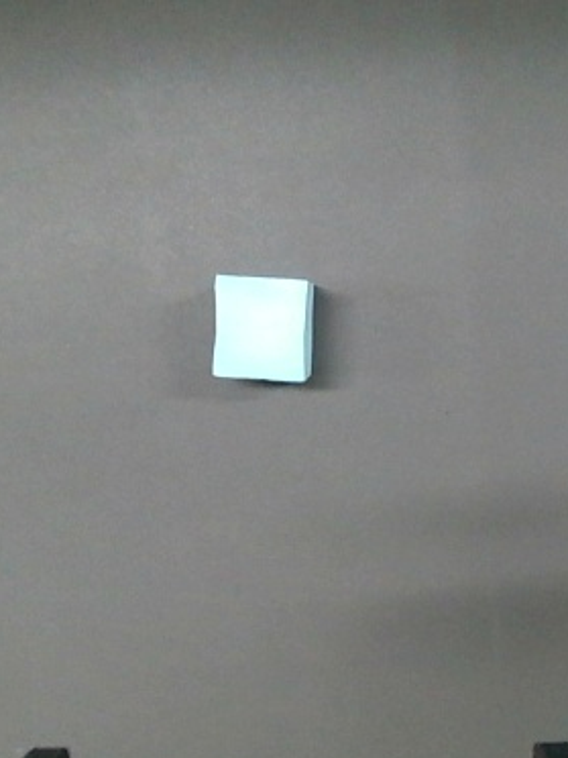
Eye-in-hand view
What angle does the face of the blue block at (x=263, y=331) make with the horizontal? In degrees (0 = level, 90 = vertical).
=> 0 degrees
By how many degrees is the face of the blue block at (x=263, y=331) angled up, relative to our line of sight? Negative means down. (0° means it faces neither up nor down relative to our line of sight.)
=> -1
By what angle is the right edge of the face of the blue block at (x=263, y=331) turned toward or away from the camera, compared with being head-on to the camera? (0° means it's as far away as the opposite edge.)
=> Toward by 8 degrees
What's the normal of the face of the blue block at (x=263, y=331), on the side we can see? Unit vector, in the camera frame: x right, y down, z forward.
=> [-0.11, 0.07, -0.99]
